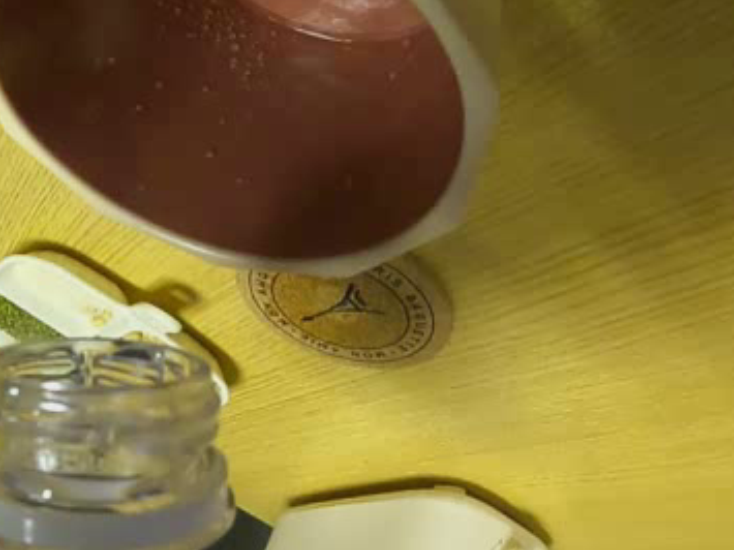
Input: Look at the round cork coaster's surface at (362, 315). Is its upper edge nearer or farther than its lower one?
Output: nearer
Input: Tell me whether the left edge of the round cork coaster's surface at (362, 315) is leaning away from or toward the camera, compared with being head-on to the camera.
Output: away from the camera
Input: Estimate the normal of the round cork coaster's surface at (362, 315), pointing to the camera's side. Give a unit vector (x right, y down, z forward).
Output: [-0.22, 0.77, -0.60]
